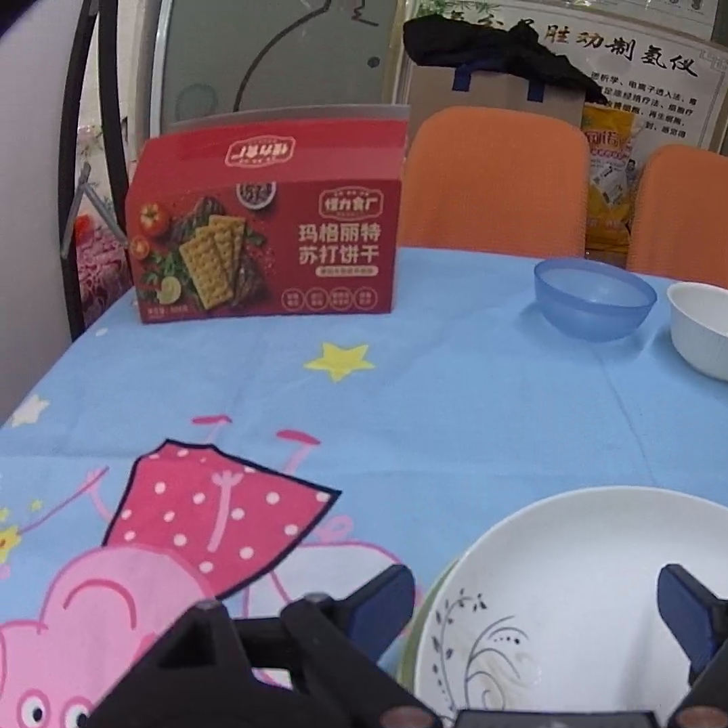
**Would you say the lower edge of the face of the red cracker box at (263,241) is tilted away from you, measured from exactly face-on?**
yes

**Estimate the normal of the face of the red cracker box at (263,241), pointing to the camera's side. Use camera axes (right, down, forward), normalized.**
x=-0.06, y=0.50, z=-0.86

